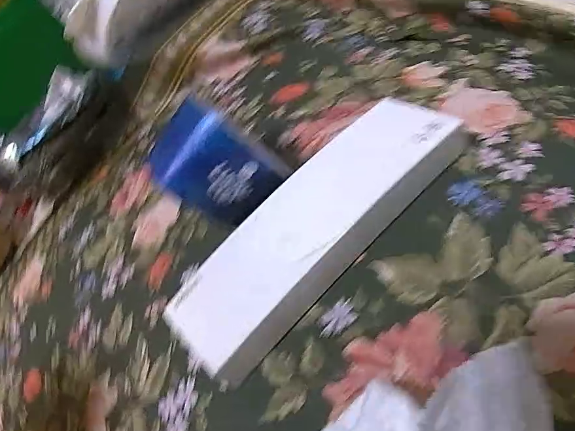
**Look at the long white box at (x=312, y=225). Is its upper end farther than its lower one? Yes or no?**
yes

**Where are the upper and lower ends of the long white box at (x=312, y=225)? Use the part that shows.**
(x=443, y=103) and (x=193, y=361)

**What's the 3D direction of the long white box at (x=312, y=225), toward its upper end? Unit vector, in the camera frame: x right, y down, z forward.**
x=0.67, y=-0.71, z=0.20

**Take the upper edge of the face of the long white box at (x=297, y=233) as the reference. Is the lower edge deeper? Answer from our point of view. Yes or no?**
no

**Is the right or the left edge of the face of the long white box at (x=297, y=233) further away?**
left

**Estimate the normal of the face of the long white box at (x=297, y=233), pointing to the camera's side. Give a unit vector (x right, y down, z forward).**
x=-0.44, y=-0.60, z=-0.67

